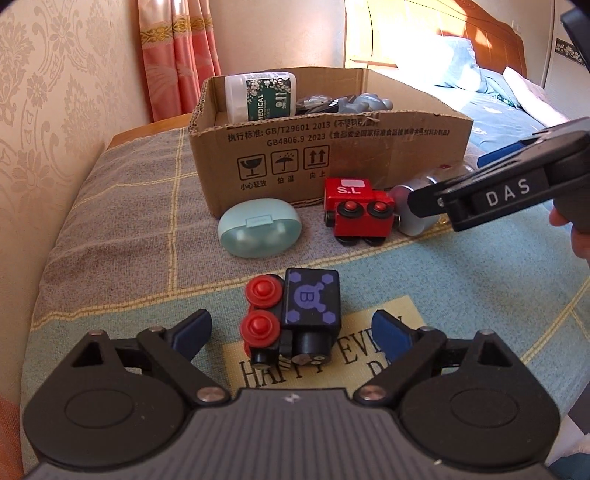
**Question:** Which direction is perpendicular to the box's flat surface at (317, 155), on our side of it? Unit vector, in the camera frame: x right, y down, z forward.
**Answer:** (0.25, 0.68, -0.69)

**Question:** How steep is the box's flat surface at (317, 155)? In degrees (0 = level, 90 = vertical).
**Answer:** 88 degrees

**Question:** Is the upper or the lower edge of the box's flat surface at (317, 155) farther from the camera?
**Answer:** lower

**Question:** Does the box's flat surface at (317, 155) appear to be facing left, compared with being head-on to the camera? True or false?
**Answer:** false

